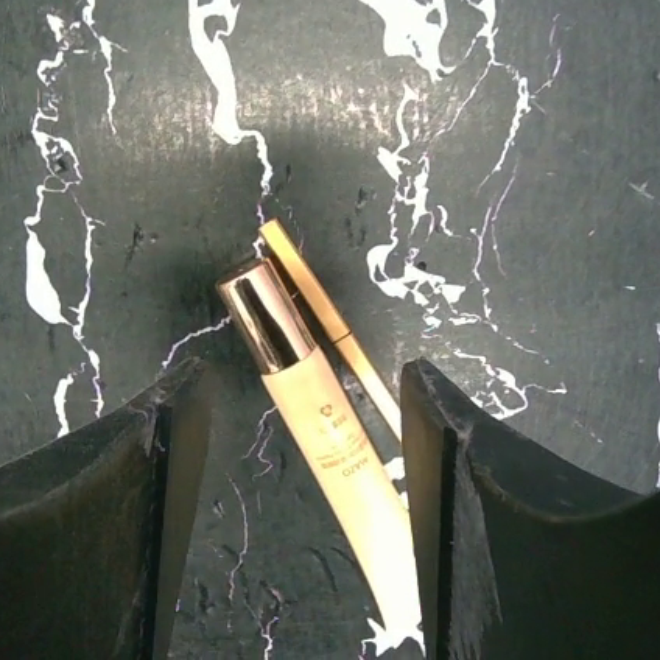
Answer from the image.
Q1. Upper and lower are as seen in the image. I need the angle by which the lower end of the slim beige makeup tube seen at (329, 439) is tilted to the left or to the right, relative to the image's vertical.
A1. To the right by 28 deg.

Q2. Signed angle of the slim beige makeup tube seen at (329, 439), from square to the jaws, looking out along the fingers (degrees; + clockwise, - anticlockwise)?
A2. -29

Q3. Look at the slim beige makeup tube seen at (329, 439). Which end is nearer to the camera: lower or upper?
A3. The upper end.

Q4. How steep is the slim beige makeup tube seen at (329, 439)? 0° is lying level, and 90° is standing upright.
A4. 2 deg.

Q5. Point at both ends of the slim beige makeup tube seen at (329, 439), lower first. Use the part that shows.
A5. (428, 628) and (239, 268)

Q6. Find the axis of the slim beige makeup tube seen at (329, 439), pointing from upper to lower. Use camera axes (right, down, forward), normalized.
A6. x=0.43, y=0.86, z=0.29

